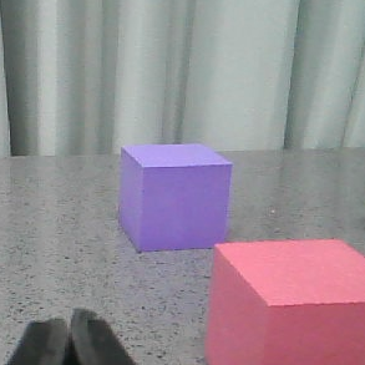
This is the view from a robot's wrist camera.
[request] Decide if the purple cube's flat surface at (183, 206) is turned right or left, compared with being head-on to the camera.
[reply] Right.
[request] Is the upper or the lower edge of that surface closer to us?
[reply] The upper edge.
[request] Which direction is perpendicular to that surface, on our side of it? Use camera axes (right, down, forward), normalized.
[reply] x=0.34, y=0.30, z=-0.89
